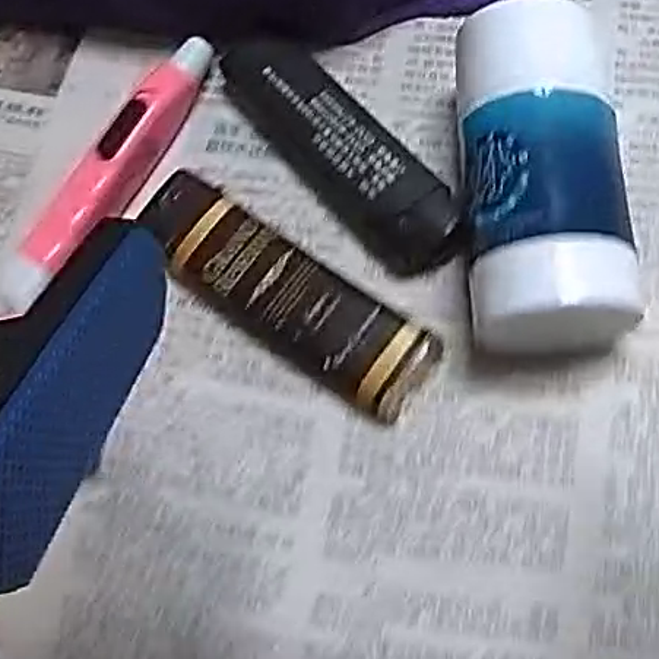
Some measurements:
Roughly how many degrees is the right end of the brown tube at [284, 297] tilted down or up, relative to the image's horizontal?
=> down by 35 degrees
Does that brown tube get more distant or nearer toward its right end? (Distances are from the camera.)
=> nearer
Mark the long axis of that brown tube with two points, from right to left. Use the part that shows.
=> [422, 387] and [151, 199]
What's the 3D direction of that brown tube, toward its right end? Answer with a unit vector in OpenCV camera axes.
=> [0.79, 0.53, -0.32]
